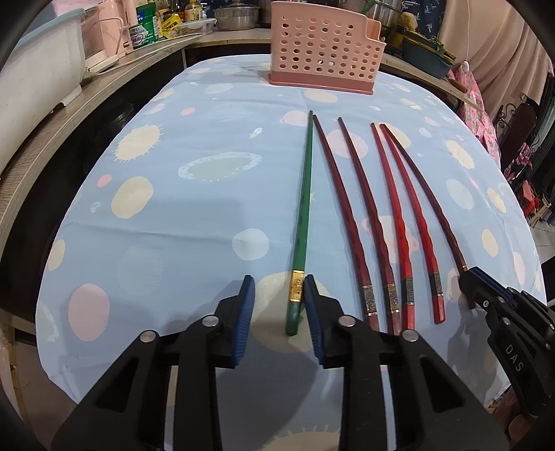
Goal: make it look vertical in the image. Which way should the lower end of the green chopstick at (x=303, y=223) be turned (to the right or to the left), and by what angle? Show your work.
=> Ends: lower (x=290, y=335); upper (x=311, y=110)
Result: Turn it 5 degrees right
